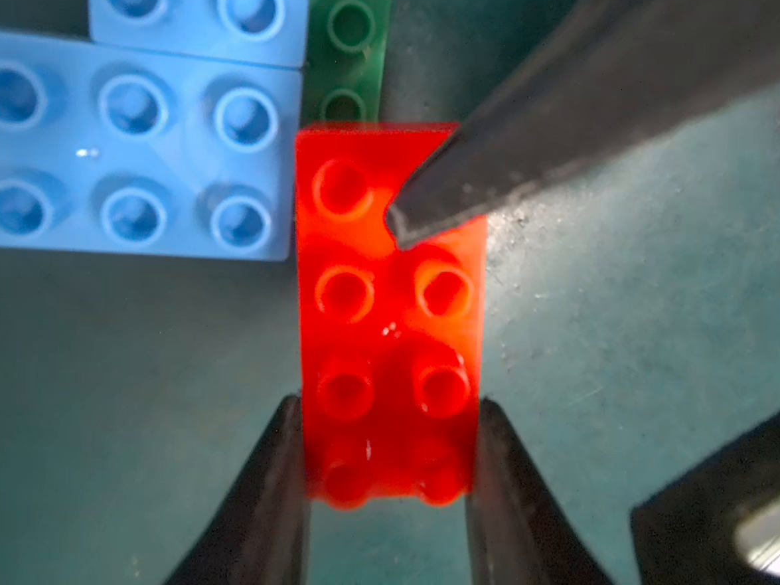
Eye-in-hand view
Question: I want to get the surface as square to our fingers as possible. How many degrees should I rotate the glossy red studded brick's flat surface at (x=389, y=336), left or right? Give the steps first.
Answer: Normal (right, down, forward): (0.06, 0.36, -0.93)
Fingers: (0.01, -0.65, 0.76)
Result: Turn it left by 4 deg

